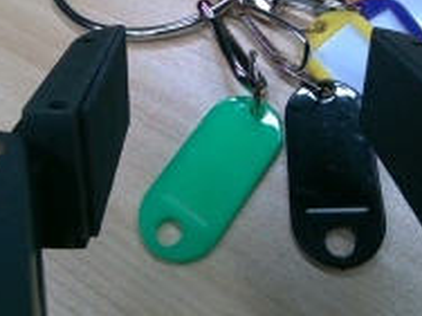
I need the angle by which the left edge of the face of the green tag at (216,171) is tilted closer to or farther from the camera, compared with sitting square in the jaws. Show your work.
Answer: Normal (right, down, forward): [-0.09, -0.38, -0.92]
Line between the fingertips: [1.00, 0.00, 0.02]
Result: 6° farther.
